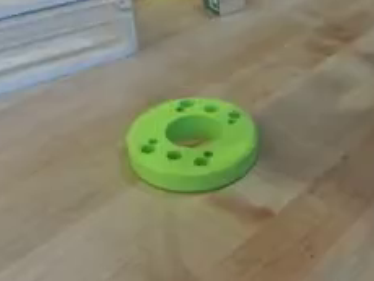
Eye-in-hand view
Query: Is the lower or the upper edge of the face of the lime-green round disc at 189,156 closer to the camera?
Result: Lower.
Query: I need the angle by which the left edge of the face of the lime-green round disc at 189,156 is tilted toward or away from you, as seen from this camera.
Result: 7° away.
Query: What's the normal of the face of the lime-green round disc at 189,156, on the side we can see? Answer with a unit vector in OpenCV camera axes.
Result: [-0.08, -0.78, -0.62]
